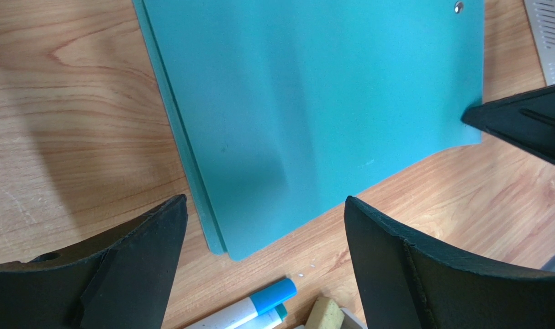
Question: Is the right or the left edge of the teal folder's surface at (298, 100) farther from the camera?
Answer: right

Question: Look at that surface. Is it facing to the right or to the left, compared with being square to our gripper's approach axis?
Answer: right

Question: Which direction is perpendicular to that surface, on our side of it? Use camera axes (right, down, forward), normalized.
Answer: [0.48, 0.19, -0.85]

